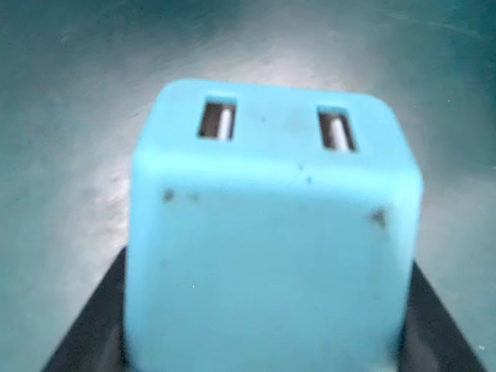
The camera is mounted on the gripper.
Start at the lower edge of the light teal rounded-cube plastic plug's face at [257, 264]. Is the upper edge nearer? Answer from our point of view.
Yep
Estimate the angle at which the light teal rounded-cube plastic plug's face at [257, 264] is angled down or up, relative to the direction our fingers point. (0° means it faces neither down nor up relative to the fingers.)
Up by 25 degrees
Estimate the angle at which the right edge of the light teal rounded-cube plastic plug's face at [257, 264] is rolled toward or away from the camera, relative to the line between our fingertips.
Away by 3 degrees
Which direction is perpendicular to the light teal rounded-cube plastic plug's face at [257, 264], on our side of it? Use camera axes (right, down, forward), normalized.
(0.02, 0.44, -0.90)
